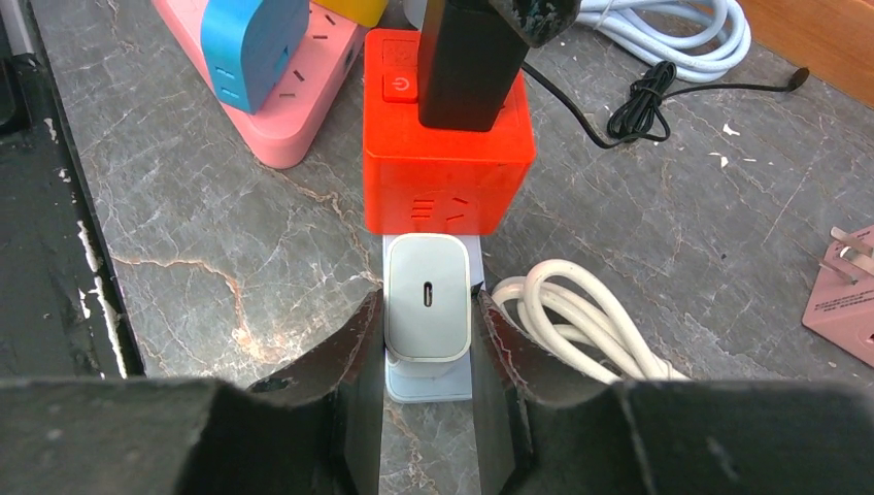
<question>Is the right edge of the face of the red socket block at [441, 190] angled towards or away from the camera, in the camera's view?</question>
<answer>away from the camera</answer>
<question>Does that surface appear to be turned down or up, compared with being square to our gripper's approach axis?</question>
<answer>down</answer>
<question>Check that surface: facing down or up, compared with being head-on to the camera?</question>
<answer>down</answer>
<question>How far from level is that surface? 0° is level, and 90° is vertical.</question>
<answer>82 degrees</answer>
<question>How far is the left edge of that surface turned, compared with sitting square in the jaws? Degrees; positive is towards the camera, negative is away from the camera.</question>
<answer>5</answer>
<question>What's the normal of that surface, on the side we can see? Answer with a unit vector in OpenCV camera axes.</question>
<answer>x=0.09, y=0.87, z=-0.49</answer>
